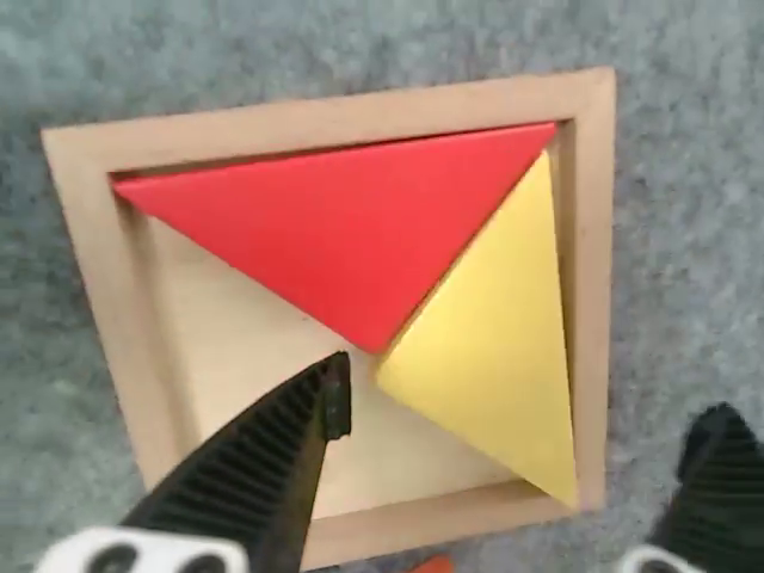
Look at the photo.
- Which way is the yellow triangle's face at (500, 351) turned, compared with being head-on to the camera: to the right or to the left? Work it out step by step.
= Normal (right, down, forward): [0.16, 0.30, -0.94]
Result: Right.
